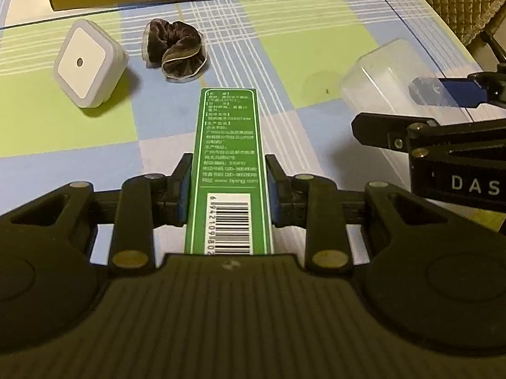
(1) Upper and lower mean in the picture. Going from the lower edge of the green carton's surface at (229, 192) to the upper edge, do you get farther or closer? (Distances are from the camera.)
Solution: Farther.
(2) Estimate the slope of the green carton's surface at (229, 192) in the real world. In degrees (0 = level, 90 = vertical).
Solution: 22 degrees.
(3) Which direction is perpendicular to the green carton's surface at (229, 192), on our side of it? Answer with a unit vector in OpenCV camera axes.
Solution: x=0.02, y=-0.63, z=-0.77
